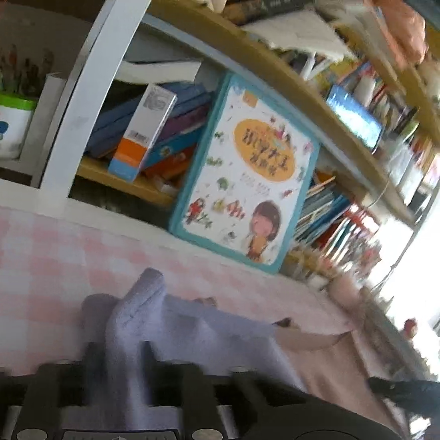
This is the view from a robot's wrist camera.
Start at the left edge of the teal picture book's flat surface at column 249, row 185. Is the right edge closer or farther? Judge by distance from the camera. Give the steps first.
Normal (right, down, forward): x=0.53, y=0.16, z=-0.83
Result: farther
